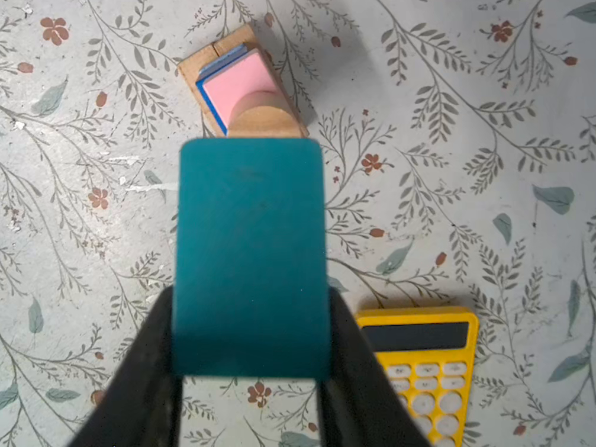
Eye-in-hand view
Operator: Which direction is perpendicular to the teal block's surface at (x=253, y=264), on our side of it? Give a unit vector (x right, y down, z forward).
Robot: x=0.10, y=0.09, z=-0.99
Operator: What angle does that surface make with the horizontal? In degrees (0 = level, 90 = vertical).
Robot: 23°
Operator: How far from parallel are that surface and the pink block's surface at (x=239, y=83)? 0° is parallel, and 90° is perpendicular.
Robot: 23°
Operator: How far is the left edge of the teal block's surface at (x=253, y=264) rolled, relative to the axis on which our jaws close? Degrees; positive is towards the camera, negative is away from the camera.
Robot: -1
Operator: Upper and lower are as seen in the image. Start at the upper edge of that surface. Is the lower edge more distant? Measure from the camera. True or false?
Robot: true
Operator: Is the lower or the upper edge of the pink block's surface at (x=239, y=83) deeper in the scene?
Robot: lower
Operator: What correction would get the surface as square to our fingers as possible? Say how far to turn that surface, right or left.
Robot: turn it left by 2°
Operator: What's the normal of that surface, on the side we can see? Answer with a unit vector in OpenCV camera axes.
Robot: x=0.14, y=0.46, z=-0.88
